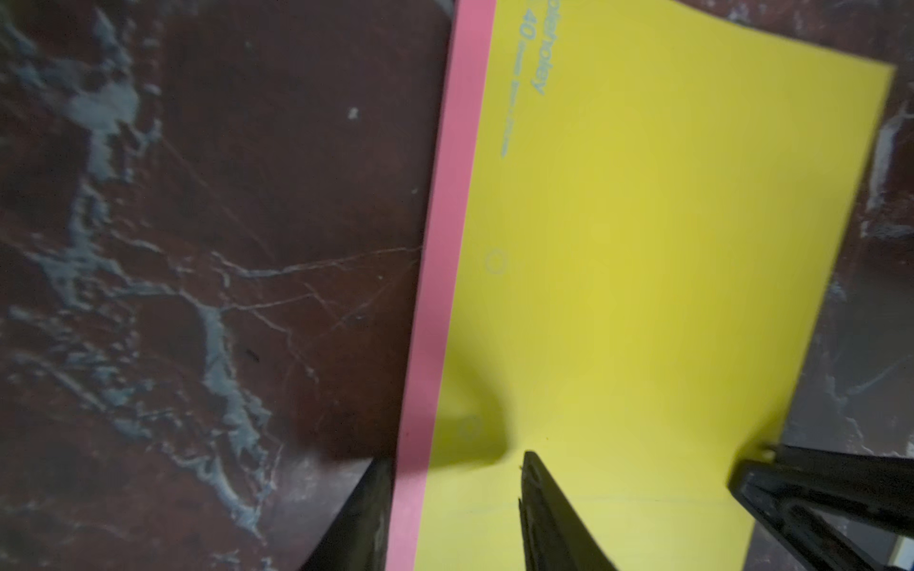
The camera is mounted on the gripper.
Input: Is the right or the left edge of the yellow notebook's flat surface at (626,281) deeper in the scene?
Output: Right
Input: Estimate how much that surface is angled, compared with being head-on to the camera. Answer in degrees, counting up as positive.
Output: -13
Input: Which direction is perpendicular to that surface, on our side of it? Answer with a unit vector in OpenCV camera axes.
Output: x=0.20, y=0.18, z=-0.96
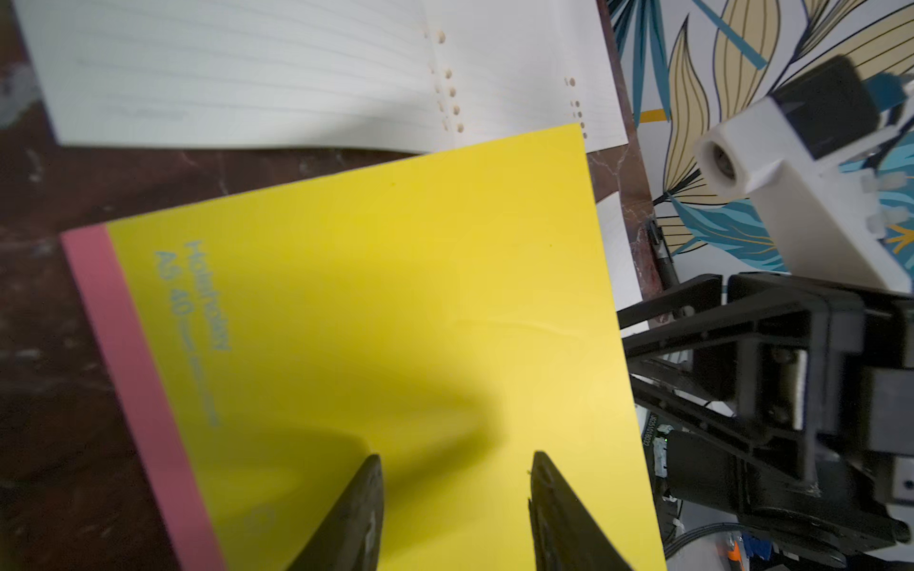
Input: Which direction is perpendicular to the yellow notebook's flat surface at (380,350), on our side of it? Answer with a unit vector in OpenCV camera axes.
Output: x=0.27, y=0.03, z=-0.96
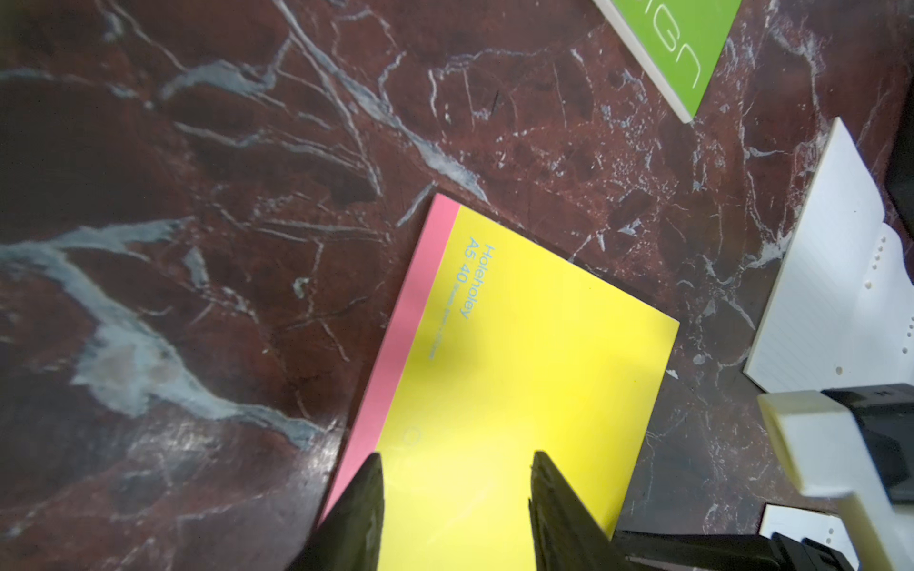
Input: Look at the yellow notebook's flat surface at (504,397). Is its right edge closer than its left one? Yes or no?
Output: No
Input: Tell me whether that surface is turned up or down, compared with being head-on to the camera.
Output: Down
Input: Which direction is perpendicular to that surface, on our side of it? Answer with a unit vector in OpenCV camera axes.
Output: x=0.43, y=0.10, z=-0.90
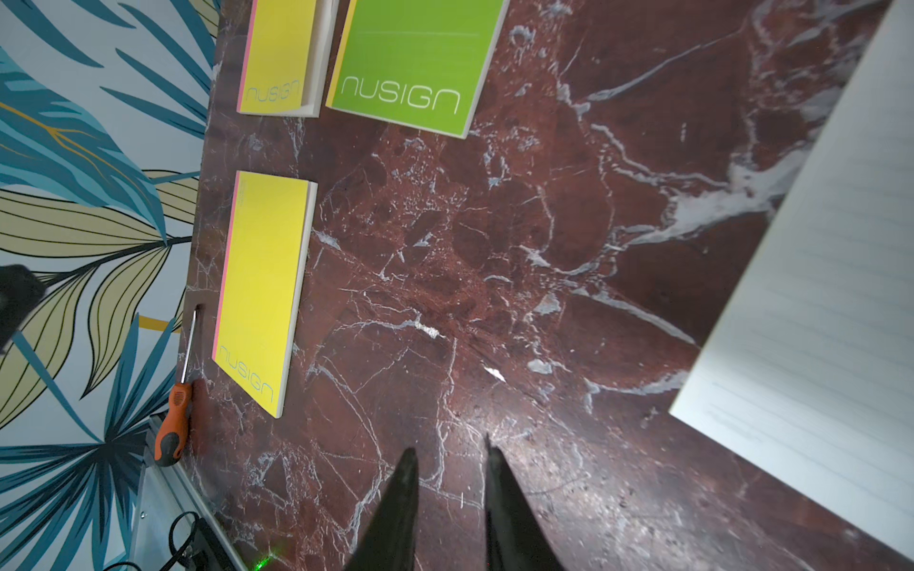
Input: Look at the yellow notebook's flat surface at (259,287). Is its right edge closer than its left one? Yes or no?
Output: Yes
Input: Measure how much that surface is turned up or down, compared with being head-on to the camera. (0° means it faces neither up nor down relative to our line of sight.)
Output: Up by 2°
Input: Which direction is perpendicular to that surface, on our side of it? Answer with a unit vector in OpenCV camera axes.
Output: x=-0.53, y=-0.02, z=-0.85
